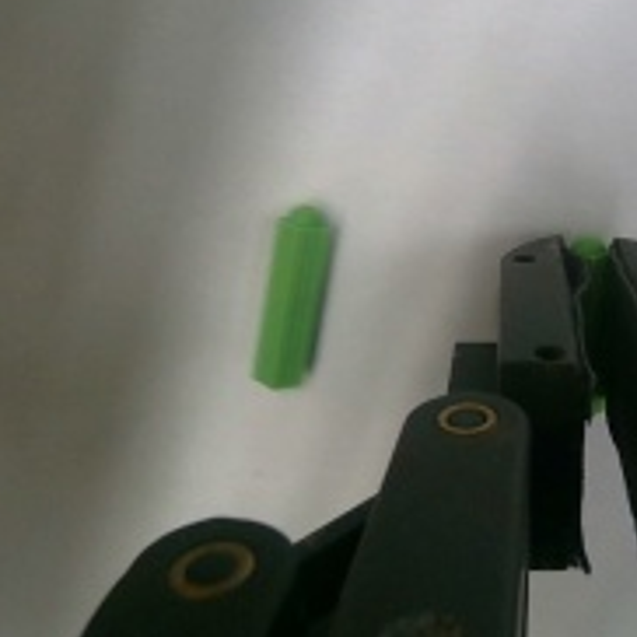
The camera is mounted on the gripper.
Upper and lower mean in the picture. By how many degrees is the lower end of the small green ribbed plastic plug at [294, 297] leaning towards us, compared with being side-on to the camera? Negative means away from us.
-20
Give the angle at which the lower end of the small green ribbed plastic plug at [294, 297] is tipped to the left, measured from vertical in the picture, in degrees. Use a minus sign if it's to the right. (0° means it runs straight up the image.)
10
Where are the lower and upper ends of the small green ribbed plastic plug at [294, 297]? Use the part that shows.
[278, 388] and [311, 207]
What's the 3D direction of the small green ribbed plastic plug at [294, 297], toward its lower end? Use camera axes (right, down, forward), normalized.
[-0.17, 0.92, 0.35]
